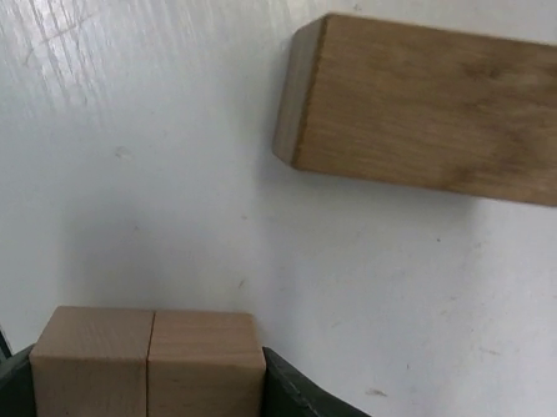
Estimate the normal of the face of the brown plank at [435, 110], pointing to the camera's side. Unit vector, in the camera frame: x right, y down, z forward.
(0.16, 0.21, -0.96)
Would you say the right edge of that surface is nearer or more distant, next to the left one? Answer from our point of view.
More distant.
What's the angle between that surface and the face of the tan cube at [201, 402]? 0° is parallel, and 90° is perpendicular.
0 degrees.
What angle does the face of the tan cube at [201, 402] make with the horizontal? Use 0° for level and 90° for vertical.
2 degrees.
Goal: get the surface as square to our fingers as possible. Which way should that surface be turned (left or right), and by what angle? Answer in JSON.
{"turn": "right", "degrees": 3}
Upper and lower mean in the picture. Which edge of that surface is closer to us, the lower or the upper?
The upper edge.
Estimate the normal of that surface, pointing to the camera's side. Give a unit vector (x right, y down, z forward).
(0.15, 0.21, -0.96)
